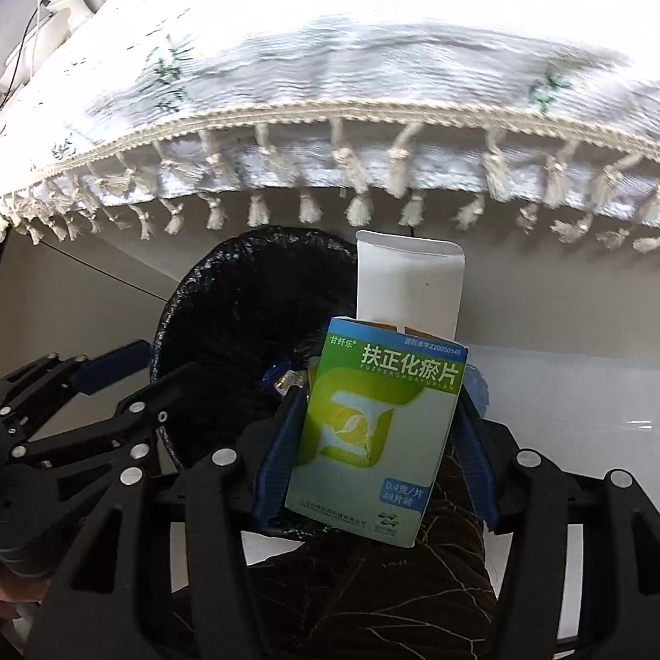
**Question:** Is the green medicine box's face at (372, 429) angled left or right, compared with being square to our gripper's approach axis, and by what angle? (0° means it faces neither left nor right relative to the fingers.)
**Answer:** 12 degrees left

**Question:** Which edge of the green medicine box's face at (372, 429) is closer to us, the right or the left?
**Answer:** the right edge

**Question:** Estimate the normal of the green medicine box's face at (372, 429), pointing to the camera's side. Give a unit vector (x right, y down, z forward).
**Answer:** [-0.33, -0.17, -0.93]

